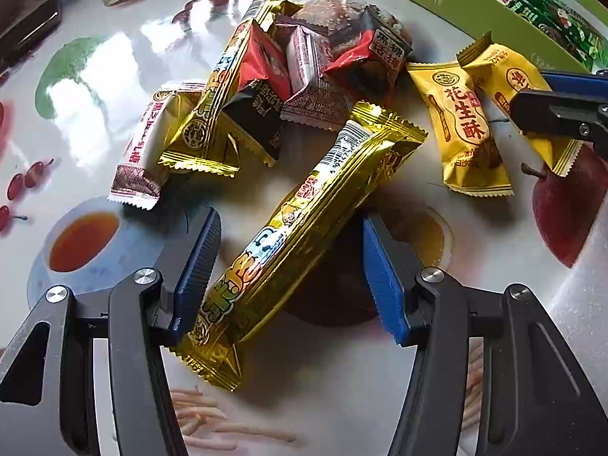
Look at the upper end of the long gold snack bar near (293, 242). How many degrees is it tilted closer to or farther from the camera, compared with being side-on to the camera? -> 0 degrees
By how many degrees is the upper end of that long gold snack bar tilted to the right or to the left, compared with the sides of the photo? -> right by 39 degrees
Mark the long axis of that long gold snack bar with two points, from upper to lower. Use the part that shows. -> (392, 109) and (185, 363)
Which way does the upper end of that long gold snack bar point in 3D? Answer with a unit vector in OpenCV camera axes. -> x=0.62, y=-0.79, z=0.05
